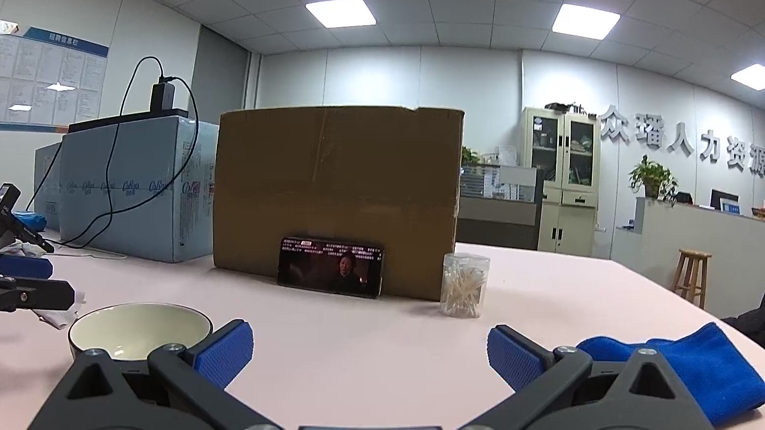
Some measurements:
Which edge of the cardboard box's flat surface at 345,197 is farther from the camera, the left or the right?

The left edge.

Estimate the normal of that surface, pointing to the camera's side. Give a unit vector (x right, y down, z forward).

(-0.23, 0.03, -0.97)

